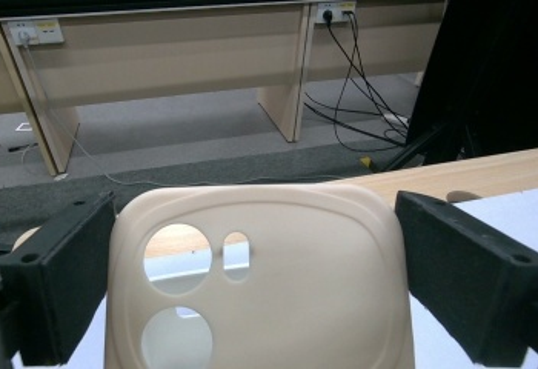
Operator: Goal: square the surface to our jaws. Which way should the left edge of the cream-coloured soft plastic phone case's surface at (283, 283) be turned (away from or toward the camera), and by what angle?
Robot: Turn it 1 degree away from the camera.
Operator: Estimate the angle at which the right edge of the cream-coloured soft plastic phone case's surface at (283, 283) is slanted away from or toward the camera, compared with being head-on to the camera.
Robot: 11 degrees away.
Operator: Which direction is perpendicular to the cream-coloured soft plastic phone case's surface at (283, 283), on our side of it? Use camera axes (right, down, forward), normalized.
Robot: [0.14, -0.01, -0.99]
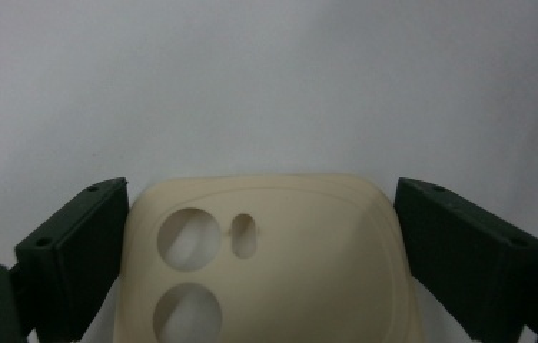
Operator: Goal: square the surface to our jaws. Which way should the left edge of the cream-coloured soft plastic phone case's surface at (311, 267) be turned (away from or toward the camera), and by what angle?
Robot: Turn it 2 degrees away from the camera.
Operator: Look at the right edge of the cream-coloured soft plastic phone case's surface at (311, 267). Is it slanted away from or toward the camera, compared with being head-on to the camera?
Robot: Away.
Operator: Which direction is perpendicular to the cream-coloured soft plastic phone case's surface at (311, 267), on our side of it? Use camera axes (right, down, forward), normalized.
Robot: [0.14, -0.25, -0.96]
